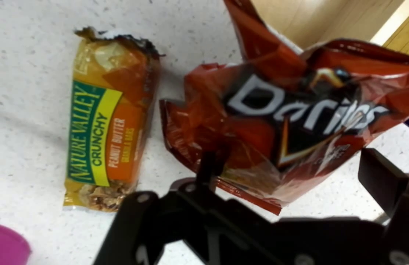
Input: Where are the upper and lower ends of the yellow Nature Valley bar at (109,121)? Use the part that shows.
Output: (123,33) and (95,211)
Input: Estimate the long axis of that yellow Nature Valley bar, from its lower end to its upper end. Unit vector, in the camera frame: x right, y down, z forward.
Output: (0.29, -0.82, -0.49)
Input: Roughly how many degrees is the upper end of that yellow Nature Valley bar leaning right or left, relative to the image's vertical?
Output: 9° right
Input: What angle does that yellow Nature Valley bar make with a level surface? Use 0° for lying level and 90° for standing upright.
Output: 1°
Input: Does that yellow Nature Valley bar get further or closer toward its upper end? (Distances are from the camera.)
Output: Closer
